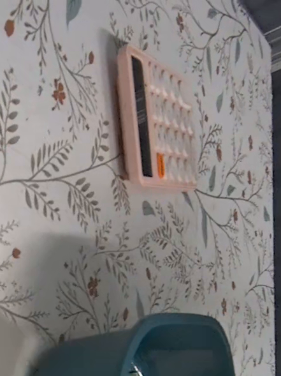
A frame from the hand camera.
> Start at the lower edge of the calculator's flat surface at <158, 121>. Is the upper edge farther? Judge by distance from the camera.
yes
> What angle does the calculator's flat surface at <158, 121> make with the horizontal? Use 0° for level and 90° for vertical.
3 degrees
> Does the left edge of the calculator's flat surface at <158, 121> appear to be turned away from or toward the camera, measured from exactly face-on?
toward
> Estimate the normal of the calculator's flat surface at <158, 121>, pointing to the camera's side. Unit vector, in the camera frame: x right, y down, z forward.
x=0.91, y=-0.21, z=-0.37
